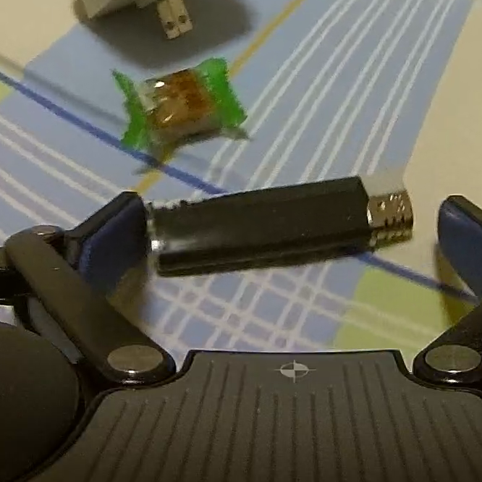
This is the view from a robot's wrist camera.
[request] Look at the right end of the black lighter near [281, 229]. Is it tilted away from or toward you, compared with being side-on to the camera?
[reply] away
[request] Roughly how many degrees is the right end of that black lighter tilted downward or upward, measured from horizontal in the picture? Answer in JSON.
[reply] {"direction": "up", "degrees": 8}
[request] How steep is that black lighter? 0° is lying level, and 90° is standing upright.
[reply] 3°
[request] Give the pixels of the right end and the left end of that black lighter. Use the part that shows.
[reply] [412, 206] and [149, 245]
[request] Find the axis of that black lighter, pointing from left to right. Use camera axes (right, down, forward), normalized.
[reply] (0.98, -0.14, 0.11)
